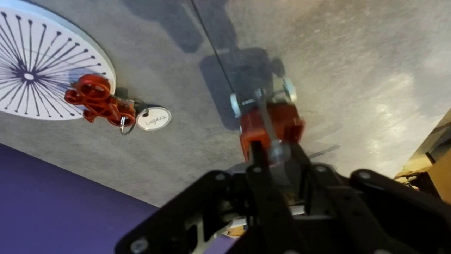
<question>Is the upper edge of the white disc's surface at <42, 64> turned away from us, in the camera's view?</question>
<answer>no</answer>
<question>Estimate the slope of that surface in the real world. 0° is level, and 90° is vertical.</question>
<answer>0°</answer>
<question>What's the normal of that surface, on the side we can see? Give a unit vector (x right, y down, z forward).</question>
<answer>(0.13, 0.84, -0.53)</answer>
